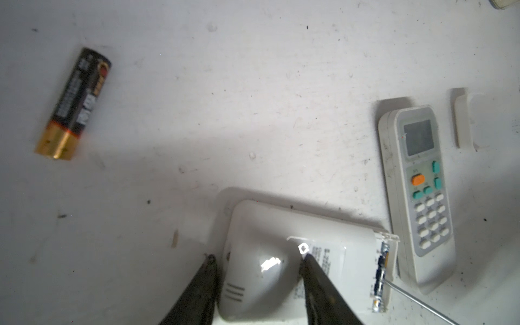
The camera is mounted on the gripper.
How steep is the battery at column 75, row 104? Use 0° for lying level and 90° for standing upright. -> 1 degree
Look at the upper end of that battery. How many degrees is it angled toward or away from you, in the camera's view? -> away from me by 3 degrees
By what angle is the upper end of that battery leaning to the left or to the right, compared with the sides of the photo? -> to the right by 25 degrees
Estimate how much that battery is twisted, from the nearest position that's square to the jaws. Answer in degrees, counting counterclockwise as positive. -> -23
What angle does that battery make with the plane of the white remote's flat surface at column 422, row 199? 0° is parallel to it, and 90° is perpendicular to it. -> 0 degrees
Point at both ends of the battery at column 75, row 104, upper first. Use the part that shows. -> column 99, row 53 and column 50, row 157
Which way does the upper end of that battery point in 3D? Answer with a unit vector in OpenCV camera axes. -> [0.32, -0.94, 0.12]
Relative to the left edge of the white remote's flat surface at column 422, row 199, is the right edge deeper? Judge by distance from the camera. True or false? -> true
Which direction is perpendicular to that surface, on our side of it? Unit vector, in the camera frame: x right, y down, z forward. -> [0.36, 0.00, -0.93]
